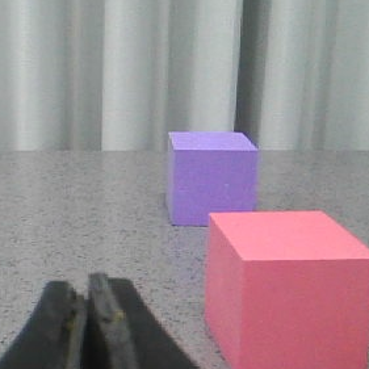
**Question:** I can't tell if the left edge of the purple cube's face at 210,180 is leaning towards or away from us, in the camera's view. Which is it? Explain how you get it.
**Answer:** Normal (right, down, forward): [0.10, 0.31, -0.95]
Result: Towards.

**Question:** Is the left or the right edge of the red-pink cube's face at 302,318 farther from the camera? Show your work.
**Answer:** Normal (right, down, forward): [0.18, 0.31, -0.93]
Result: Right.

